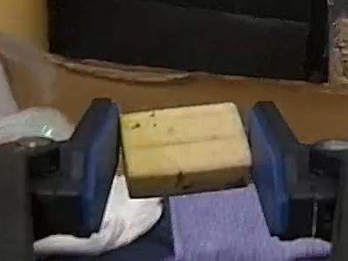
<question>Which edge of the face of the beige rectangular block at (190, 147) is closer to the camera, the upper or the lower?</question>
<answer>lower</answer>
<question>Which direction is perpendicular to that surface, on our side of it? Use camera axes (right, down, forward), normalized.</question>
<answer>(-0.09, -0.71, -0.70)</answer>
